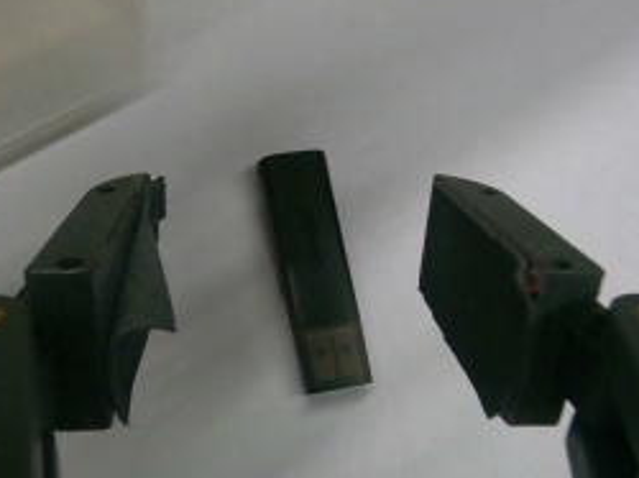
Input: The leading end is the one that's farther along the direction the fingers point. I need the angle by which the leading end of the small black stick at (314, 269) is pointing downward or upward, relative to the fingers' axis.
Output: Upward by 59 degrees.
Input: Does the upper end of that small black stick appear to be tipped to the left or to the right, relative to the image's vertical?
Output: To the left.
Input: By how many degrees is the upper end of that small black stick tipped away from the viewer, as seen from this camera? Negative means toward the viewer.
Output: 11
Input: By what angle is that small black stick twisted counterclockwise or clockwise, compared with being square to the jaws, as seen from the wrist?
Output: Counterclockwise by 12 degrees.
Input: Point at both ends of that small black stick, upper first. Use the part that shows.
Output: (290, 152) and (338, 389)
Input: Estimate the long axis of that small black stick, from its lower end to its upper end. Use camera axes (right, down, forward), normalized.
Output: [-0.20, -0.95, 0.23]
